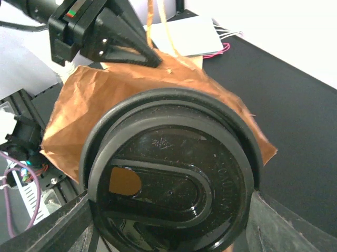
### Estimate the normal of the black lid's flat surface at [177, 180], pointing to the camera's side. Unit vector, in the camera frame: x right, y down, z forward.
[-0.01, 0.23, -0.97]

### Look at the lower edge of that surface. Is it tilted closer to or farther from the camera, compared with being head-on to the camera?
farther

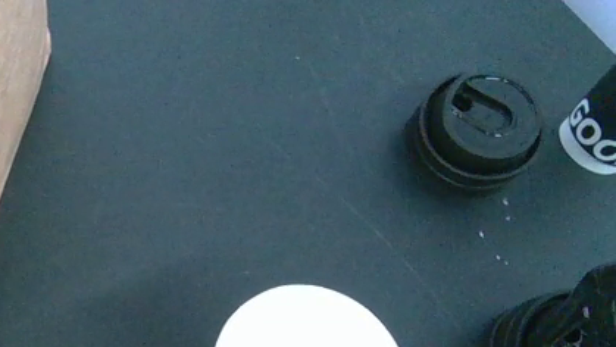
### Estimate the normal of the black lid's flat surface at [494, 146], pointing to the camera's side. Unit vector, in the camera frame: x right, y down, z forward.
[0.24, -0.48, -0.84]

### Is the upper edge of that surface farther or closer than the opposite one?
farther

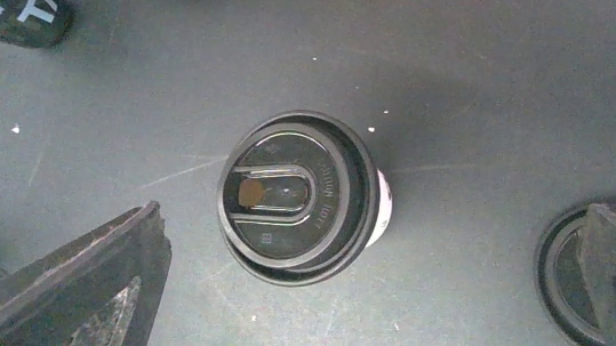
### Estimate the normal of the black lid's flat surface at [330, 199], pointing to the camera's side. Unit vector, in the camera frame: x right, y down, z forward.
[-0.39, -0.12, -0.92]

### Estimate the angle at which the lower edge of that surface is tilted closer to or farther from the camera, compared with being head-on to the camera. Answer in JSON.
{"direction": "closer", "degrees": 4}

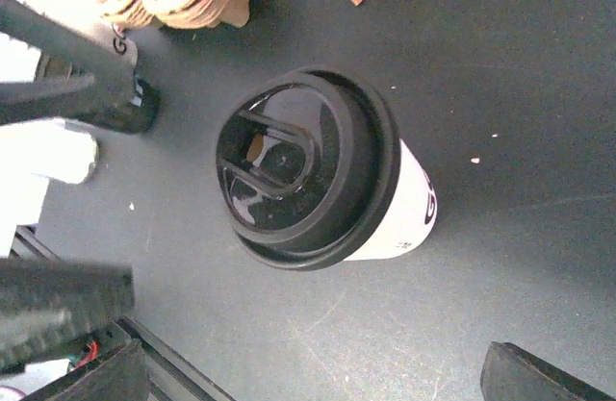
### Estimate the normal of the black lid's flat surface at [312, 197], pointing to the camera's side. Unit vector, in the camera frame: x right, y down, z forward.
[-0.57, -0.20, -0.80]

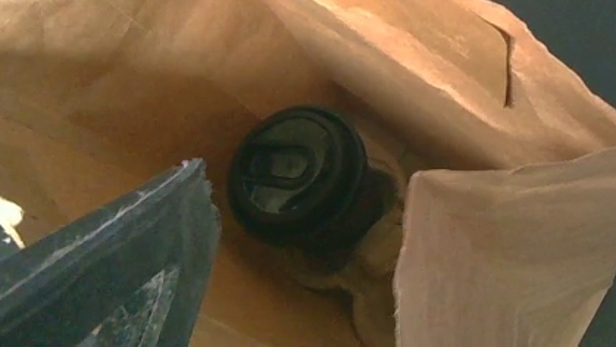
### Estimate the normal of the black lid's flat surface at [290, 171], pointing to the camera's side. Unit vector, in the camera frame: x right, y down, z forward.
[-0.40, -0.29, -0.87]

